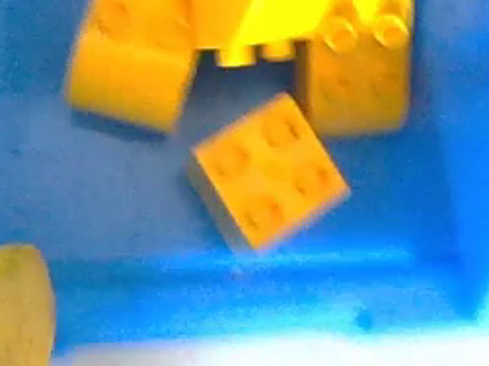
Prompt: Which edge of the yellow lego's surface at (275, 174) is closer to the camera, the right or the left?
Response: the left edge

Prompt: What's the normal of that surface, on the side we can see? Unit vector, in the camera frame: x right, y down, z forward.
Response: x=0.15, y=-0.02, z=-0.99

